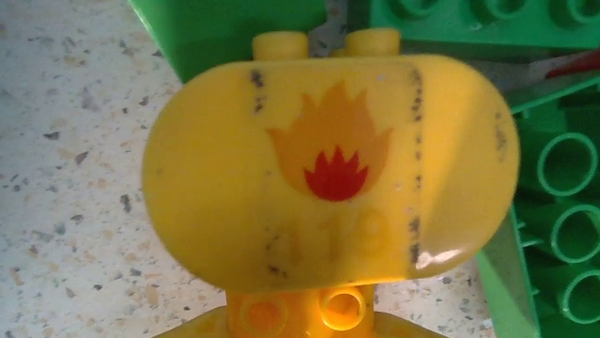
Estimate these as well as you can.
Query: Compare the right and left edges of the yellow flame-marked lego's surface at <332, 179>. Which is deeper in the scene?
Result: the right edge
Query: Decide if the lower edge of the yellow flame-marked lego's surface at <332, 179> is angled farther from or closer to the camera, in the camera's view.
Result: farther from the camera
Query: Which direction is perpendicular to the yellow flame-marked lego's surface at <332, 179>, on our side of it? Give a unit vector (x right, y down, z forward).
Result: [0.11, 0.13, -0.99]
